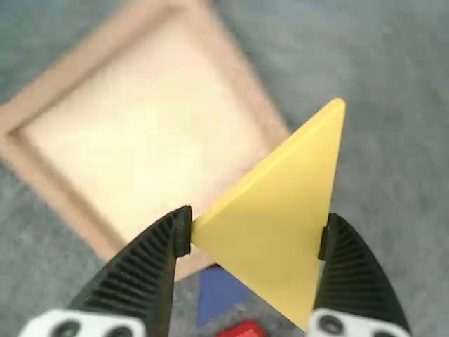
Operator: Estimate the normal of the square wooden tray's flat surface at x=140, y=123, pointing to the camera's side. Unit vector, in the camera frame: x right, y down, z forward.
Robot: x=0.02, y=0.37, z=-0.93
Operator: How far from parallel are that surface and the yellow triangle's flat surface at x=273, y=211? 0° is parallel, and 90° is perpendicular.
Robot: 6°.
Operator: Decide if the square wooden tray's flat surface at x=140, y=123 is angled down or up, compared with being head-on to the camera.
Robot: Down.
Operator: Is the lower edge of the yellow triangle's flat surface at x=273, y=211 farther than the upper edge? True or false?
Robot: True.
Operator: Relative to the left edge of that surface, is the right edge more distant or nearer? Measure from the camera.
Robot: More distant.
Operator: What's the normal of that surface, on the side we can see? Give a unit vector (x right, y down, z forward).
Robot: x=0.08, y=0.44, z=-0.89
